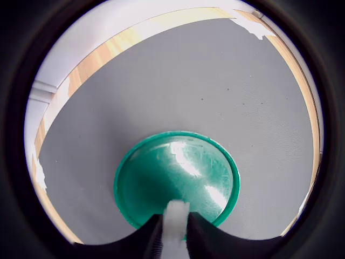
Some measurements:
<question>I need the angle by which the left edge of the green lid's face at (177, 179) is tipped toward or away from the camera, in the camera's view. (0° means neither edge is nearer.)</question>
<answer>2° toward</answer>
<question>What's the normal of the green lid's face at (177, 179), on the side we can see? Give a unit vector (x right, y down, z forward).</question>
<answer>x=0.01, y=-0.04, z=-1.00</answer>
